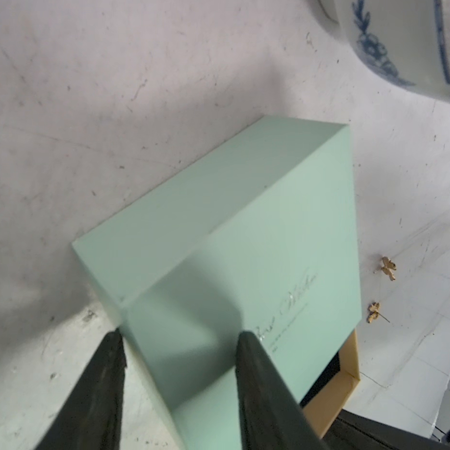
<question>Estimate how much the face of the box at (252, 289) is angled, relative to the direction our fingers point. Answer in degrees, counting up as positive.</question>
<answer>15</answer>
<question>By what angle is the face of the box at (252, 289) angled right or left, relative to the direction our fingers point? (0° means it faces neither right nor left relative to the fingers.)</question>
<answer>Right by 34 degrees</answer>
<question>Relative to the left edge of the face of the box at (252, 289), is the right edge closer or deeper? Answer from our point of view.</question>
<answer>Deeper</answer>
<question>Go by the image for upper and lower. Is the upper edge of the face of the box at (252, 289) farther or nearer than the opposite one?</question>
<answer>Nearer</answer>
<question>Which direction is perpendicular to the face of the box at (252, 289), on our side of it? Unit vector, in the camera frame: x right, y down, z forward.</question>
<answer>(0.68, 0.30, -0.66)</answer>
